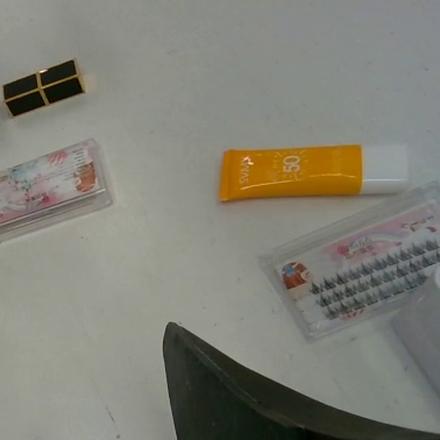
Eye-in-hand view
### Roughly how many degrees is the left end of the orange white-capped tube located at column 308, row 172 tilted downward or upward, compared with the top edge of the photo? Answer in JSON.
{"direction": "down", "degrees": 2}

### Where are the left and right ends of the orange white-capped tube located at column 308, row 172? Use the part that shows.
column 220, row 175 and column 411, row 168

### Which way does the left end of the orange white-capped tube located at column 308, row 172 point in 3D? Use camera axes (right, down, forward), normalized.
[-0.99, -0.02, 0.17]

